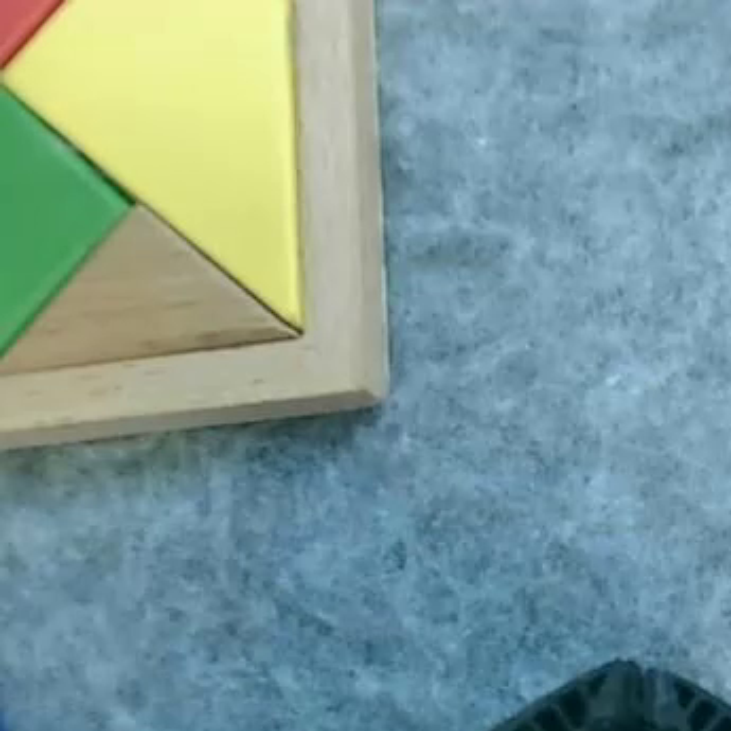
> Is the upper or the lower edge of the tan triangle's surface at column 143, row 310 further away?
The upper edge.
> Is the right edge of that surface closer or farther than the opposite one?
Closer.
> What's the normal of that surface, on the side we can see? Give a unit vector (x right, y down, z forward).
x=-0.40, y=-0.26, z=-0.88
